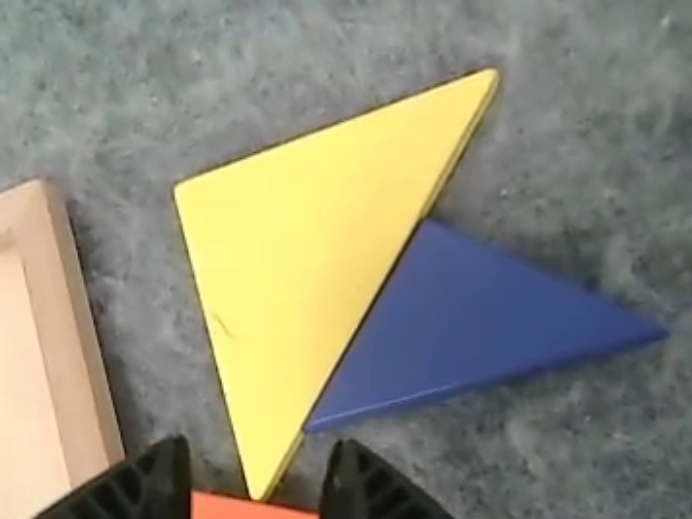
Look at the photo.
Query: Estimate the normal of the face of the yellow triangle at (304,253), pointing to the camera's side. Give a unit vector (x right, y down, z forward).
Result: (-0.19, -0.18, -0.97)
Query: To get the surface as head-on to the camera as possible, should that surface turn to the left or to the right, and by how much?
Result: Turn it to the right by 14°.
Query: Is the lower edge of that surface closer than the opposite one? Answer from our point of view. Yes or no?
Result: Yes.
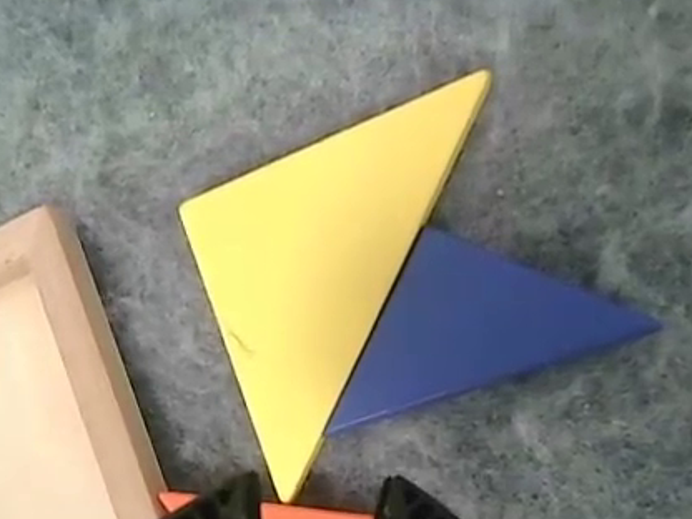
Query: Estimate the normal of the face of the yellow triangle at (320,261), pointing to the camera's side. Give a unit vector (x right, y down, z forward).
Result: (-0.20, -0.09, -0.98)
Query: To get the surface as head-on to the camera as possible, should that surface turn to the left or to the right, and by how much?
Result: Turn it to the right by 13°.
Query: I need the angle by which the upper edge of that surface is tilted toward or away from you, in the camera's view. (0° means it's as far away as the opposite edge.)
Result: Away from me by 5°.
